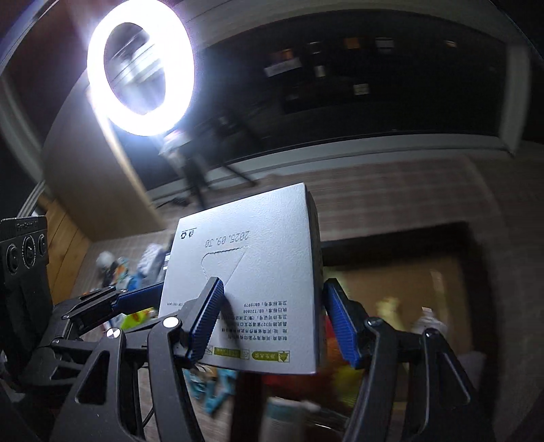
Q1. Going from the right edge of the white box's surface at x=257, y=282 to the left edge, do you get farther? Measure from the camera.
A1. yes

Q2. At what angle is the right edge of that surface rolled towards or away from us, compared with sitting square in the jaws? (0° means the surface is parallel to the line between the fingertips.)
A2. towards us by 23°

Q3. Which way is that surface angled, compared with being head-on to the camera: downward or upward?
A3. upward

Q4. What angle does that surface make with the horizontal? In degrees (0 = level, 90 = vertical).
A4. 8°

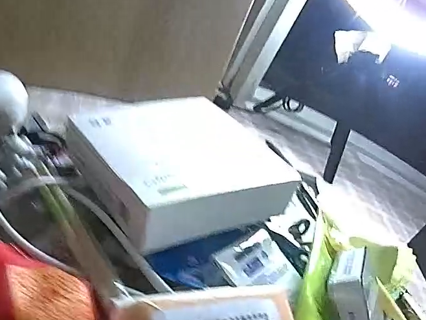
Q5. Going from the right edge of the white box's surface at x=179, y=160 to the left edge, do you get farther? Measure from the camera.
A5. no

